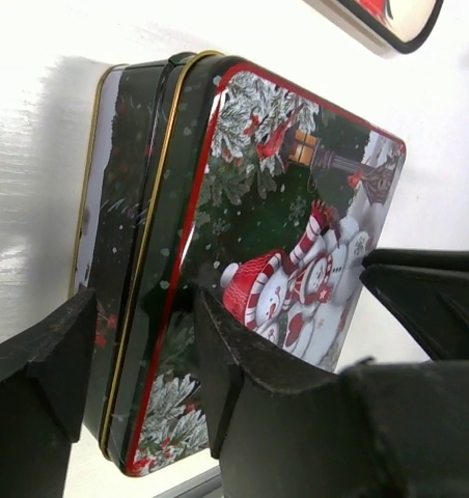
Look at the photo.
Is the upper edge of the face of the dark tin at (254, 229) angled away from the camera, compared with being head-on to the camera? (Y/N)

N

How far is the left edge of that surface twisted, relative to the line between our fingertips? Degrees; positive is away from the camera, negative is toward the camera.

-38

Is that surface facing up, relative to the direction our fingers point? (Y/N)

Y

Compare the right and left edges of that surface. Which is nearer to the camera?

left

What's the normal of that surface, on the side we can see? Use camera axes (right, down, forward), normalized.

x=0.74, y=0.31, z=-0.60

